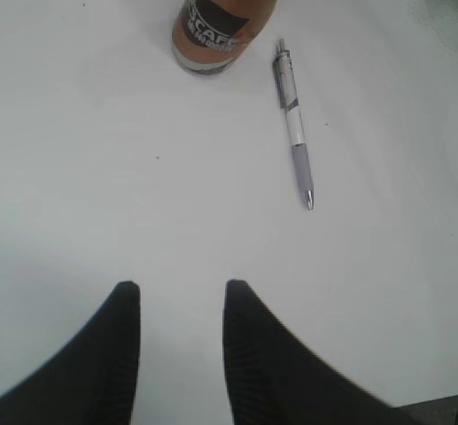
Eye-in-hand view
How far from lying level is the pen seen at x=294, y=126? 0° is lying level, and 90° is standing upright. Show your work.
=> Ends: upper x=278, y=40; lower x=310, y=209
Axis, lower to upper (right, down, forward): x=-0.17, y=-0.98, z=0.05
Up: x=0.35, y=-0.11, z=-0.93
Result: 0°
